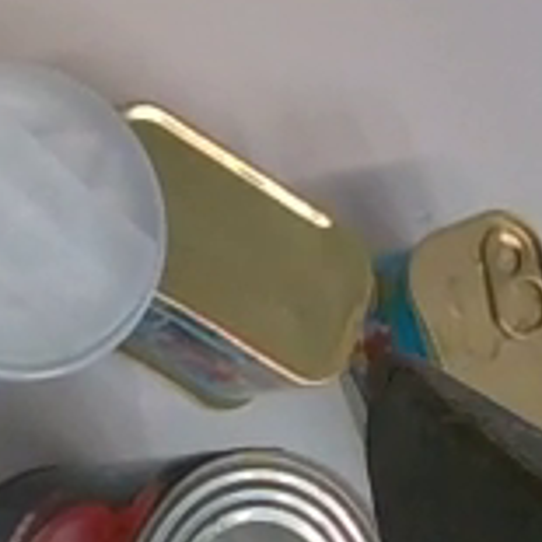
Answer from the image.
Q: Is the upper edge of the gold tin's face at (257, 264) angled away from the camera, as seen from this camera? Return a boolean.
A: True
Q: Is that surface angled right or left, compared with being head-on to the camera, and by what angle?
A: 33° right
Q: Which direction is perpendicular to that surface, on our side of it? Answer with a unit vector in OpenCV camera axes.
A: [0.54, -0.18, -0.82]
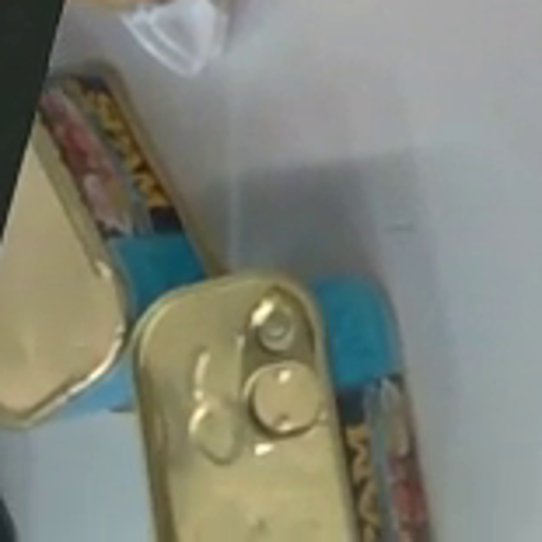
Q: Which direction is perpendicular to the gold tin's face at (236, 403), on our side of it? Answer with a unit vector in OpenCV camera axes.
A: [-0.47, 0.09, -0.88]
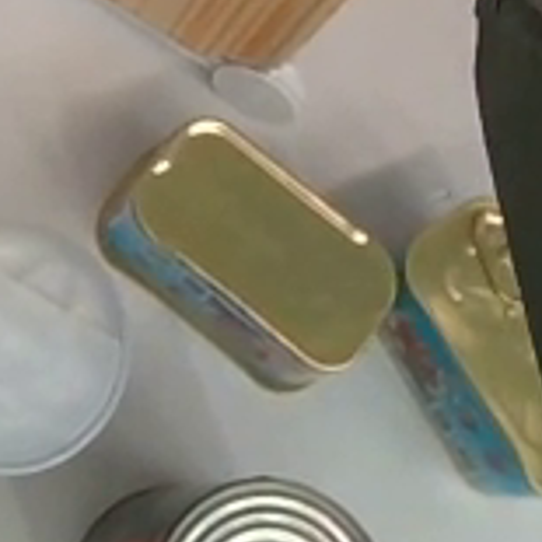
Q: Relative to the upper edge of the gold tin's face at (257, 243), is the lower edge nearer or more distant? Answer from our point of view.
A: Nearer
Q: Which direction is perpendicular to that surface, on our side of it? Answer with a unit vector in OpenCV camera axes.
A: [0.30, -0.17, -0.94]
